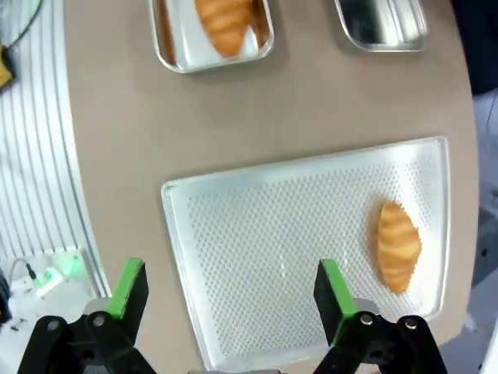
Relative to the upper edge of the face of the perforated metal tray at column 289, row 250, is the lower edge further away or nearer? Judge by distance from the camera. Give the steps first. Normal (right, down, forward): x=0.07, y=0.15, z=-0.99
Result: Further away
